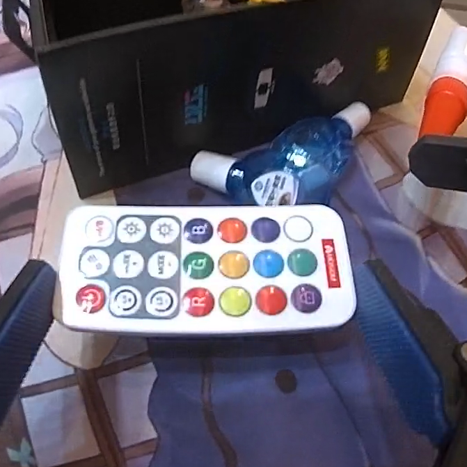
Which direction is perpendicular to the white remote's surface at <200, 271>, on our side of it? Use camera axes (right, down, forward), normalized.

[0.07, -0.43, -0.90]

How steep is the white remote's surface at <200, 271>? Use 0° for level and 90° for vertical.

6°

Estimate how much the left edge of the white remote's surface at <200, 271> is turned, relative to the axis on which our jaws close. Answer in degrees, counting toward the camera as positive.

0

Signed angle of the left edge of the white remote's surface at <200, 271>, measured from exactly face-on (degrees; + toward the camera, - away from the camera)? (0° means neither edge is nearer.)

0

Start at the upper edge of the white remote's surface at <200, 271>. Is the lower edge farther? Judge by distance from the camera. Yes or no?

no

